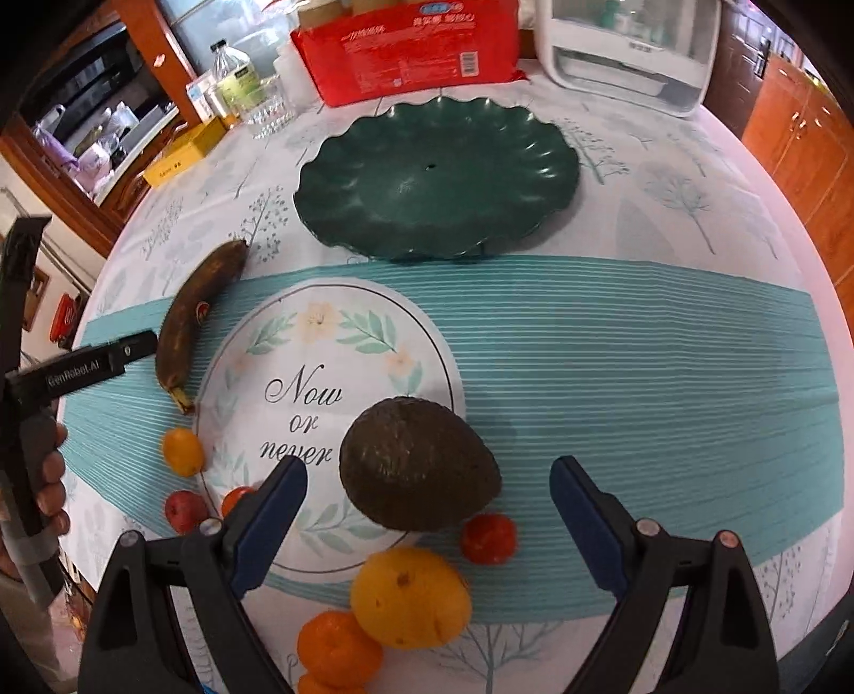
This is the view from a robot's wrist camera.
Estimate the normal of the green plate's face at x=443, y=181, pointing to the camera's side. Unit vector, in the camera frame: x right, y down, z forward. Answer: (-0.16, -0.37, -0.91)
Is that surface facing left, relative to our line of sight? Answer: Yes.
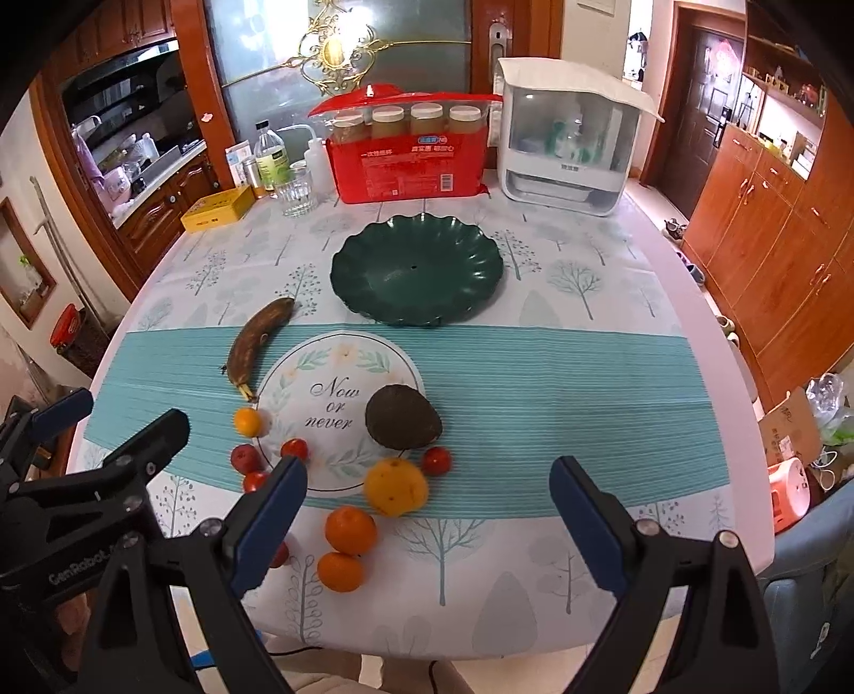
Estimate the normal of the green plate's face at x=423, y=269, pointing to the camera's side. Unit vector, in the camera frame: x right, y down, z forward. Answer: (-0.04, -0.57, -0.82)
